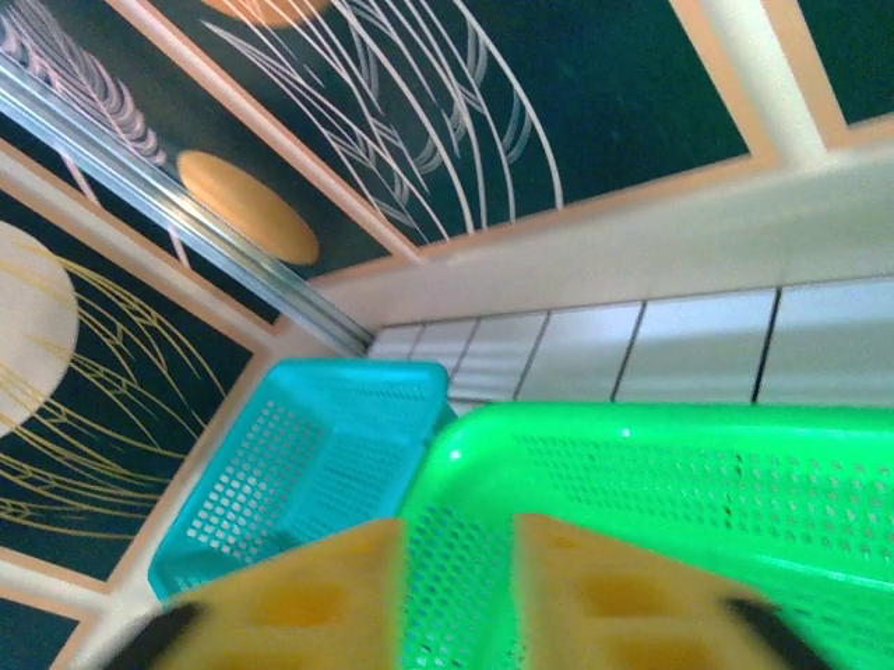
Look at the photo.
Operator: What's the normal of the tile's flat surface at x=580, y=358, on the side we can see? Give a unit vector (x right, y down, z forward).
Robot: x=-0.68, y=-0.53, z=-0.51
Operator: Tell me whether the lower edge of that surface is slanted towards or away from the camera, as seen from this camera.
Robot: towards
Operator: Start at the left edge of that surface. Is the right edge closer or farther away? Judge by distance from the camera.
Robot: closer
